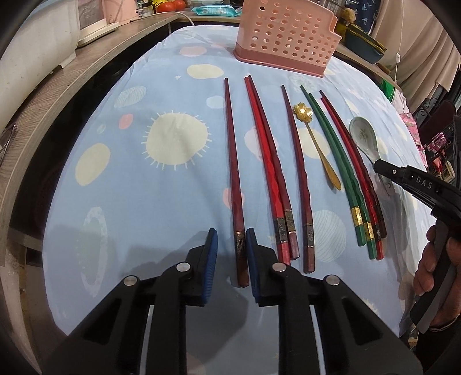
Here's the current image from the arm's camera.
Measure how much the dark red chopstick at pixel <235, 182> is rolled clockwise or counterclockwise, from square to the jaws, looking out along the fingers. counterclockwise by 5 degrees
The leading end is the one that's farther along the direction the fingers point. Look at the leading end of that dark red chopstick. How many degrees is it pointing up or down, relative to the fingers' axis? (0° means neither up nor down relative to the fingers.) up by 49 degrees
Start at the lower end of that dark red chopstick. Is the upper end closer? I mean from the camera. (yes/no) no
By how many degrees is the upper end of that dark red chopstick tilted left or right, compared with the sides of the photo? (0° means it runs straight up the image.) left by 5 degrees
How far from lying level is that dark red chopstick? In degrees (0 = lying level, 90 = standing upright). 1 degree
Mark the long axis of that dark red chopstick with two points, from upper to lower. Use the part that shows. <225, 77> and <243, 287>
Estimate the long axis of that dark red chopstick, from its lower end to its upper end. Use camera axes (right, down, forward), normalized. [-0.07, -0.90, 0.43]
